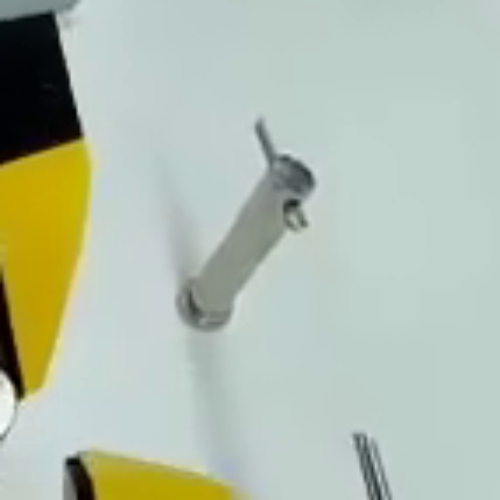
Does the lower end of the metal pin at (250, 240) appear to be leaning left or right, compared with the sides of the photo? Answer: Left.
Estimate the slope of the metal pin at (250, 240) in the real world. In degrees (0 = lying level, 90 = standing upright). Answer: 89 deg.
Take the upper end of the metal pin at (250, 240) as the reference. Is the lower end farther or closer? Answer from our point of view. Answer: Farther.
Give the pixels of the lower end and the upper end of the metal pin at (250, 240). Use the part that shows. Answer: (189, 323) and (309, 155)
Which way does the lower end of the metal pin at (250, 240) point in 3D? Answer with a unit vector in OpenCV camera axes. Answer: [-0.43, 0.58, 0.69]
